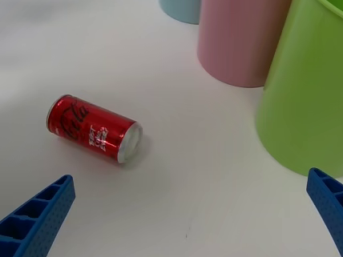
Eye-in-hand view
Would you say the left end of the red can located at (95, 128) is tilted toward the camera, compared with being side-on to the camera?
nope

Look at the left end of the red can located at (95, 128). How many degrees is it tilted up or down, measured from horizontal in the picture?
up by 24°

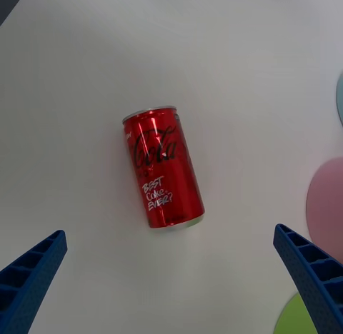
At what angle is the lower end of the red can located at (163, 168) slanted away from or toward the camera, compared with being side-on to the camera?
toward by 4°

